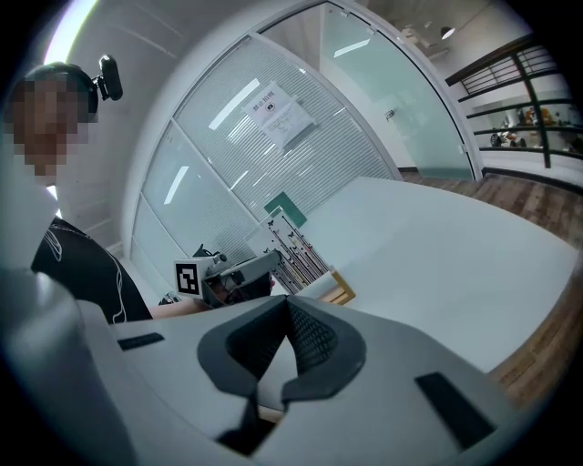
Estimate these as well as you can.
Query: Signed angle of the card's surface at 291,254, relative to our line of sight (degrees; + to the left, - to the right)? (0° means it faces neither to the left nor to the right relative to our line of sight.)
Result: 4
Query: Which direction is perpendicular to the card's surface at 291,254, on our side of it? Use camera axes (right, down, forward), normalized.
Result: [-0.07, 0.01, -1.00]
